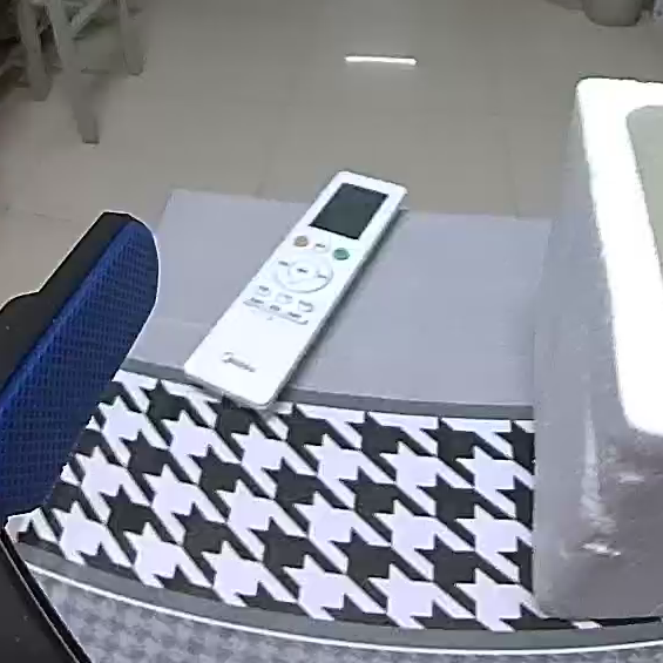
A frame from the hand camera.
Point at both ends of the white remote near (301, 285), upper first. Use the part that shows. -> (382, 171) and (219, 398)
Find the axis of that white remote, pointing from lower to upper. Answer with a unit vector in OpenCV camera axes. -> (0.43, -0.69, 0.58)
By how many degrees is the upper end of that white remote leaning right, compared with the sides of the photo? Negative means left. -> 36
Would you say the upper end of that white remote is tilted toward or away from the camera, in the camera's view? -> away from the camera
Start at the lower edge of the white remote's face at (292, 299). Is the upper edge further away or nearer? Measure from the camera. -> further away
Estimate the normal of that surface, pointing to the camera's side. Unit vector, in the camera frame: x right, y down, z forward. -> (-0.03, -0.65, -0.76)
